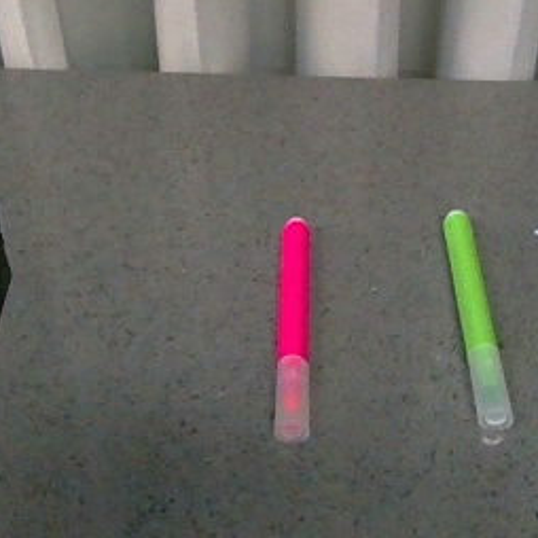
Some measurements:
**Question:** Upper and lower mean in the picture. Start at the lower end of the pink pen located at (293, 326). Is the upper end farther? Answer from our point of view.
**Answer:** yep

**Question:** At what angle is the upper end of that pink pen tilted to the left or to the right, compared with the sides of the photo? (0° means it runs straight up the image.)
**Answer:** to the right by 1°

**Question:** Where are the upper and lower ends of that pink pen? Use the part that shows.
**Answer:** (295, 219) and (291, 441)

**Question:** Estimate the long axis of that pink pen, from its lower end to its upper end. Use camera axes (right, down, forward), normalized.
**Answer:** x=0.04, y=-0.70, z=0.71

